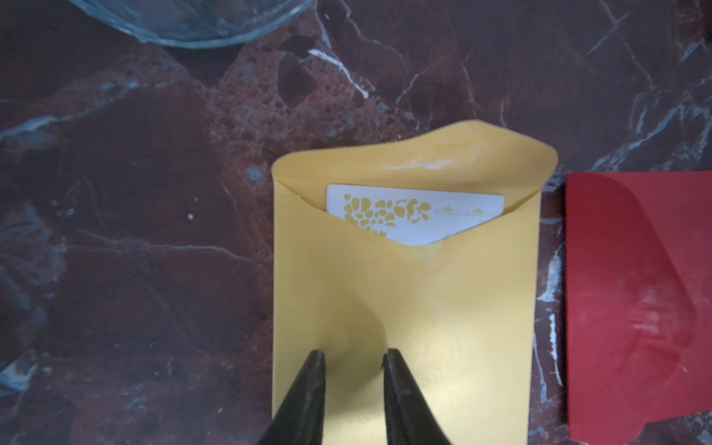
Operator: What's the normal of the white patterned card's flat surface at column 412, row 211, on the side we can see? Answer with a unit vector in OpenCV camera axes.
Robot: x=0.11, y=0.06, z=-0.99
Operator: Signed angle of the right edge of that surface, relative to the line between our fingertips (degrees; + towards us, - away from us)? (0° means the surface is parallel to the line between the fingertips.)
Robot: -6
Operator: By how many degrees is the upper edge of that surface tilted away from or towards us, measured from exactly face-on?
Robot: towards by 1°
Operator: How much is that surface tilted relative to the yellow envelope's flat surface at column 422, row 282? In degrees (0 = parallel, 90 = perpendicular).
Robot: 1°
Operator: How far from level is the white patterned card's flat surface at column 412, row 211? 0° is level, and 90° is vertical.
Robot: 2°
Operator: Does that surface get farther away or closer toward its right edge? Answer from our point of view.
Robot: farther away
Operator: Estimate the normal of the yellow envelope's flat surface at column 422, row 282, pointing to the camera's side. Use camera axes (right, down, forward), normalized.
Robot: x=0.12, y=0.06, z=-0.99
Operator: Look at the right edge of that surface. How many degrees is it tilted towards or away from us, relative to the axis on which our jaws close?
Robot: away by 7°
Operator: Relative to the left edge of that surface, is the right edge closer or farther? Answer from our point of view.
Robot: farther
